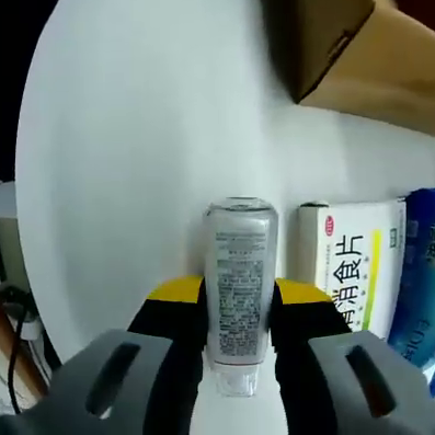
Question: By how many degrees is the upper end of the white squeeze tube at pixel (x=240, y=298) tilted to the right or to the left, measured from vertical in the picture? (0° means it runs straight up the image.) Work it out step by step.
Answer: Ends: upper (x=244, y=197); lower (x=233, y=395)
Result: 3° right

